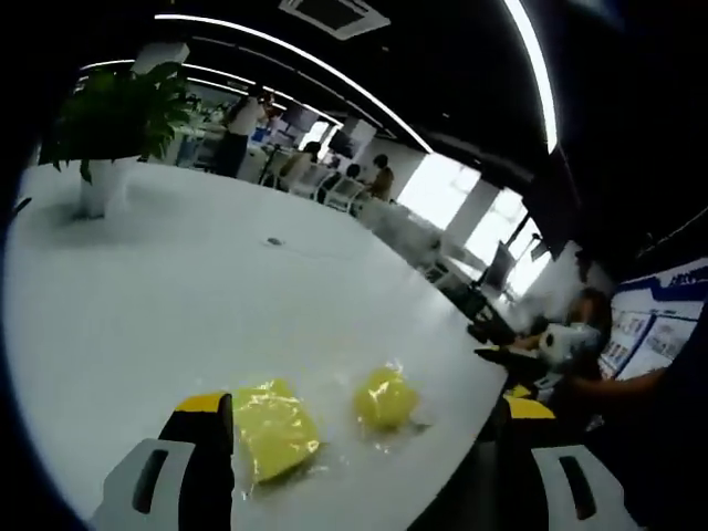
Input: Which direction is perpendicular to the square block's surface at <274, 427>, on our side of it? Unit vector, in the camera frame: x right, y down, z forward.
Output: (0.50, -0.79, -0.36)
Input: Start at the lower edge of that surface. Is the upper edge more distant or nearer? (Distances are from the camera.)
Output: more distant
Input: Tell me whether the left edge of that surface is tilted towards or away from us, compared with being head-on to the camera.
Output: towards
